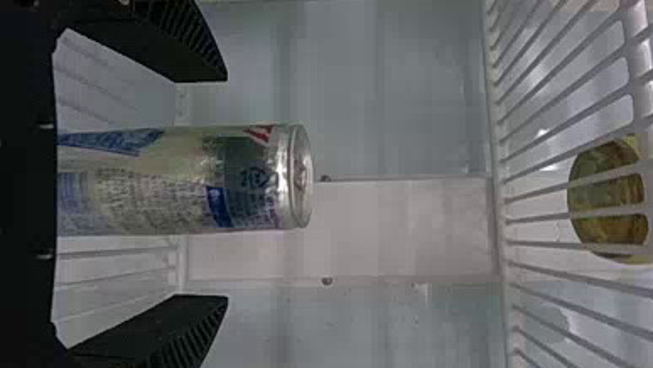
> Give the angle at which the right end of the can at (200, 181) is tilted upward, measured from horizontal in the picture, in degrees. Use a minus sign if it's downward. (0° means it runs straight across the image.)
1
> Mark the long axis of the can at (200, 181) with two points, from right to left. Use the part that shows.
(313, 179) and (55, 182)
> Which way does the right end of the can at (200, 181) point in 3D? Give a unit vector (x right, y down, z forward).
x=1.00, y=-0.01, z=-0.07
